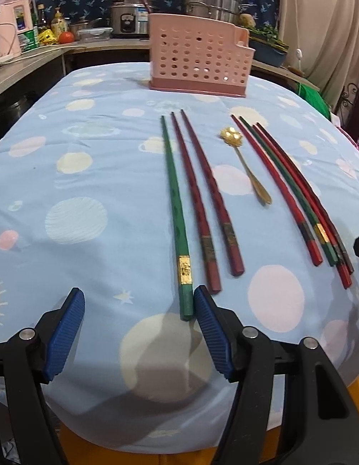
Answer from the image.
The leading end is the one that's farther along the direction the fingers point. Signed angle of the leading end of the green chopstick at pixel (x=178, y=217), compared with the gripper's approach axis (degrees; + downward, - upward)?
-39
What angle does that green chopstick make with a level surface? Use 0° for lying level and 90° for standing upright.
1°
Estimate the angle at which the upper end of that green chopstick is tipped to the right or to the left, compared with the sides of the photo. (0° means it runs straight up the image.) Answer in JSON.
{"direction": "left", "degrees": 7}
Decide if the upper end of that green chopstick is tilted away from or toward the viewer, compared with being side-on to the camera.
away
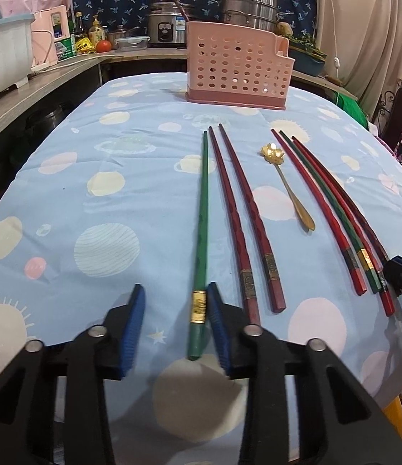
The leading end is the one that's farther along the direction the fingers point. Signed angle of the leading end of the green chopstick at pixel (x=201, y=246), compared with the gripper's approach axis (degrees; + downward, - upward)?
-37
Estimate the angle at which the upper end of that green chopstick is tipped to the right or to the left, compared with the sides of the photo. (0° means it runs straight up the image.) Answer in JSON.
{"direction": "right", "degrees": 3}
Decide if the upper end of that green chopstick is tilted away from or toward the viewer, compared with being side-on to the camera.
away
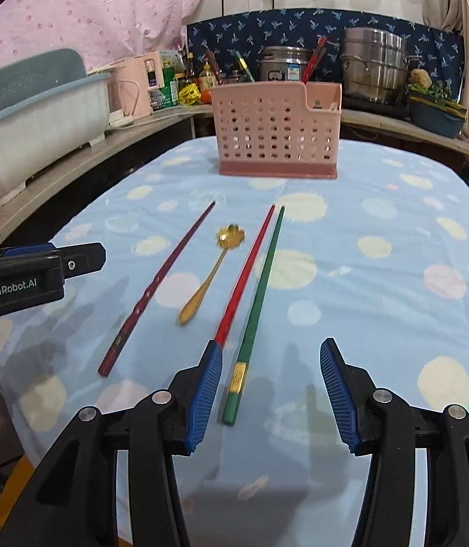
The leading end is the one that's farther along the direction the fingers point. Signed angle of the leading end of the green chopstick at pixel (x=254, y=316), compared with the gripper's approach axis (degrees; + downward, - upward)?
-29
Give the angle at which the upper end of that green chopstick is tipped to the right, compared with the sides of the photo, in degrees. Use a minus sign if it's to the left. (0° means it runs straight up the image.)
14
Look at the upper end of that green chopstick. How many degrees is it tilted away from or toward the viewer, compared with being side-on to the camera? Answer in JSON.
{"direction": "away", "degrees": 46}
